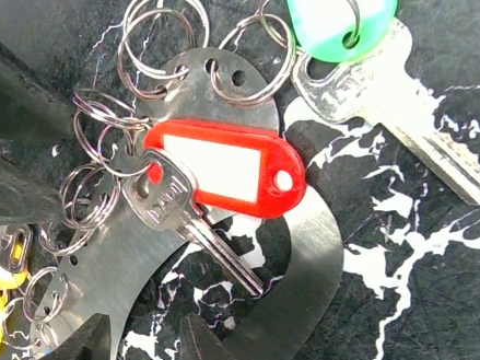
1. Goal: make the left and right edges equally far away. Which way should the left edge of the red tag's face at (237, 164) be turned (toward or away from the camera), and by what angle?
turn it toward the camera by 28 degrees
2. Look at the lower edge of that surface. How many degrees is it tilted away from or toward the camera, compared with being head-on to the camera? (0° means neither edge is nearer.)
away by 8 degrees
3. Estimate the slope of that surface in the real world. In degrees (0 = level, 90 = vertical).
3 degrees
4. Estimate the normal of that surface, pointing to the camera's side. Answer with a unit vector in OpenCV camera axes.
(-0.46, 0.15, -0.88)
